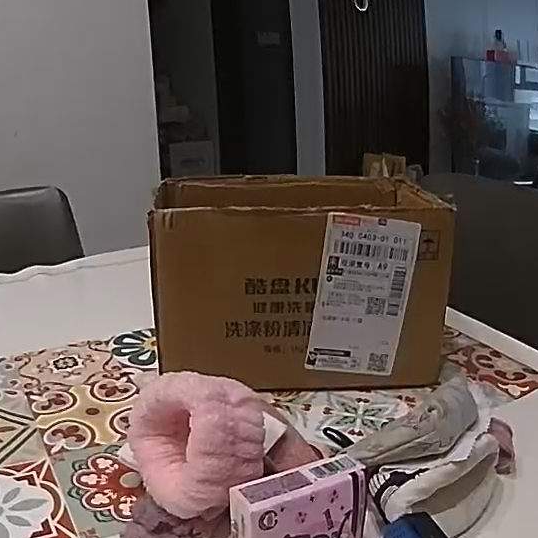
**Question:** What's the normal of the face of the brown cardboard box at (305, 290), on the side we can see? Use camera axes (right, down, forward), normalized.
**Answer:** x=0.10, y=0.31, z=-0.95

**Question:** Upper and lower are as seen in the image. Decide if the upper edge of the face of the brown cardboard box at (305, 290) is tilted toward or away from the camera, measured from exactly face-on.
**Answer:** toward the camera

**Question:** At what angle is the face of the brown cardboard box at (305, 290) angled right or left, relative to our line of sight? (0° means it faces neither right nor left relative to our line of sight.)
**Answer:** right by 9°

